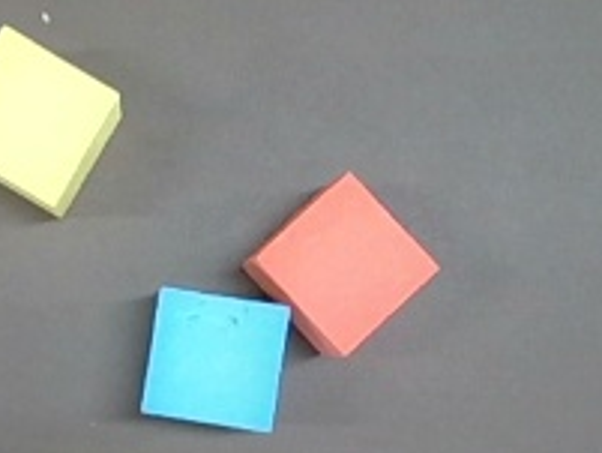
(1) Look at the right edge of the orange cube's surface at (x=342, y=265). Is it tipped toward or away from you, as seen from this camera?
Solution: Away
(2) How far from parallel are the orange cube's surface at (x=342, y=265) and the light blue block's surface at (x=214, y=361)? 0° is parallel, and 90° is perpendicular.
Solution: 1 degree
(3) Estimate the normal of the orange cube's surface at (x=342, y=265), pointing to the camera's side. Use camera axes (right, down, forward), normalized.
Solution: (0.12, -0.08, -0.99)
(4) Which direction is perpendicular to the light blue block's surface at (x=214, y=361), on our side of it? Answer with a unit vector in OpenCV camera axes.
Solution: (0.10, -0.08, -0.99)
